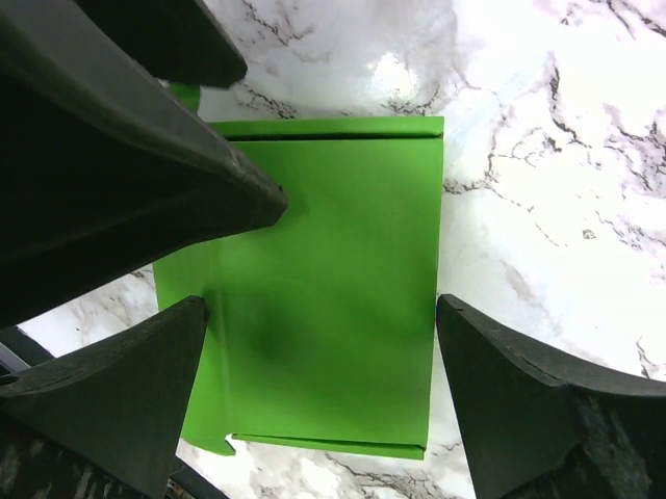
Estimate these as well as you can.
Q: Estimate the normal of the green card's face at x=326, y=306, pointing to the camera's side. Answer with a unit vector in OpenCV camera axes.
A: [-0.11, 0.23, -0.97]
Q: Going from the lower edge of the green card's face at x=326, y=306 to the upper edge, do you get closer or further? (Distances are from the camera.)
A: Closer
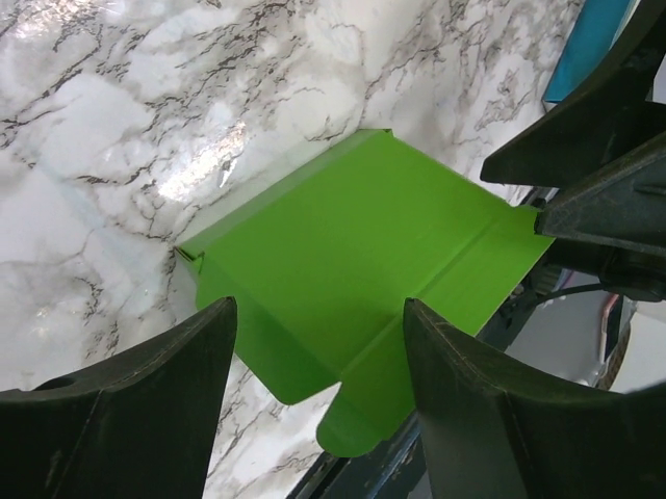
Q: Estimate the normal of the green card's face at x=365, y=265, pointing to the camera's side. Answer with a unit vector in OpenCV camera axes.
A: [0.05, -0.61, -0.79]
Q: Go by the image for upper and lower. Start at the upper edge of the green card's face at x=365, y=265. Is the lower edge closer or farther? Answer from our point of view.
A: Closer
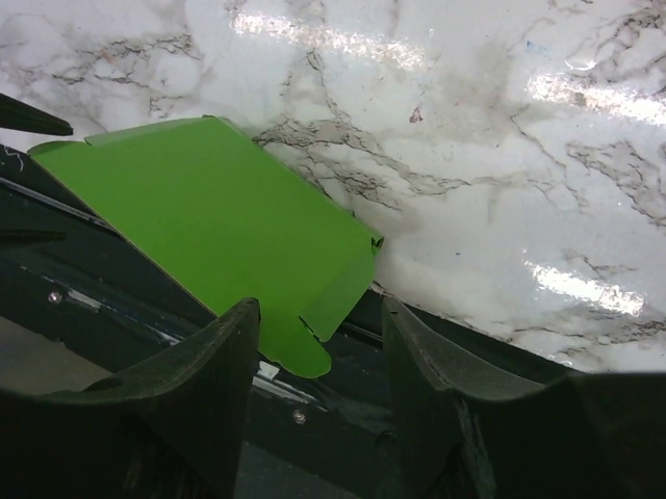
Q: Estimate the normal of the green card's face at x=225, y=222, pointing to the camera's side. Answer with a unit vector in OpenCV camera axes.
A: [0.46, -0.67, -0.59]
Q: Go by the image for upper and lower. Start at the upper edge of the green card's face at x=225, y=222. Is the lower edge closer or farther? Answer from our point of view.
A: Closer
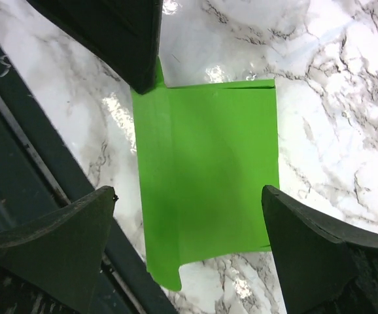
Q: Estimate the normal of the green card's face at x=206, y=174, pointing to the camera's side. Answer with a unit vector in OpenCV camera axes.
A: [0.26, 0.15, -0.95]
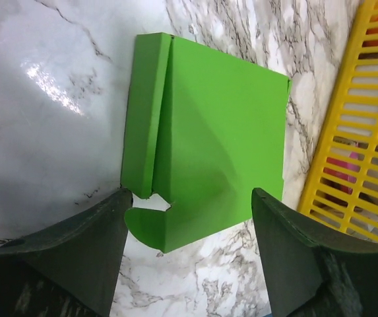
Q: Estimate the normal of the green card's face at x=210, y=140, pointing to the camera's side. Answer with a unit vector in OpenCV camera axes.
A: [0.68, 0.14, -0.72]
